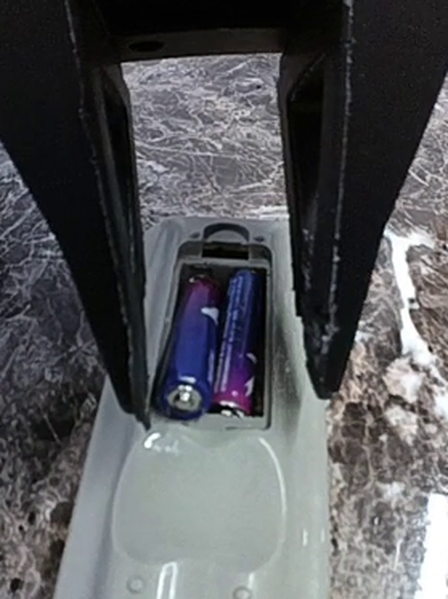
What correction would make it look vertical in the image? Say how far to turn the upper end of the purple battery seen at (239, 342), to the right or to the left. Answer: turn it left by 6 degrees
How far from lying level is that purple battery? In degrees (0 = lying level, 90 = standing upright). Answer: 2 degrees
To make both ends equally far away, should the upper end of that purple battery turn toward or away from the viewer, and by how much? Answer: turn it toward the viewer by 41 degrees
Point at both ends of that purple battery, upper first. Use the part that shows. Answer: (246, 271) and (231, 414)
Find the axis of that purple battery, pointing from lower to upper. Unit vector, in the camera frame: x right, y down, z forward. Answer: x=0.10, y=-0.70, z=0.70
